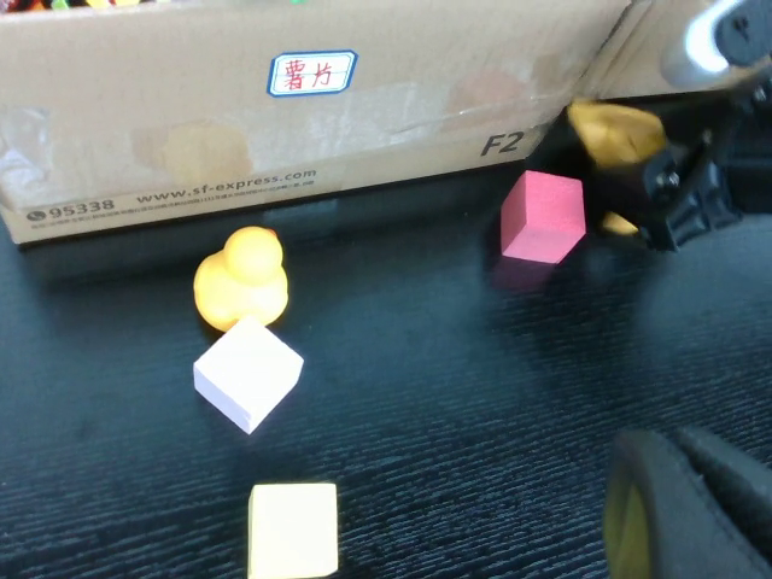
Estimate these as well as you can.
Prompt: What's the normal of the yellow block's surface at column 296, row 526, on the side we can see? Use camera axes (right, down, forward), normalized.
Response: x=0.18, y=-0.41, z=-0.89

